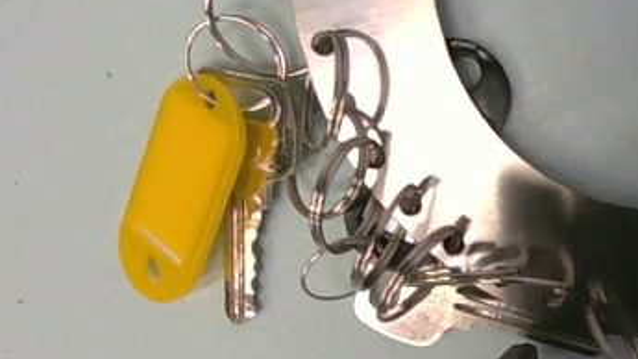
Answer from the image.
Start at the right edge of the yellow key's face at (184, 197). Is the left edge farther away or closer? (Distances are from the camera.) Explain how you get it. Normal (right, down, forward): (-0.52, 0.11, -0.85)
Result: Farther away
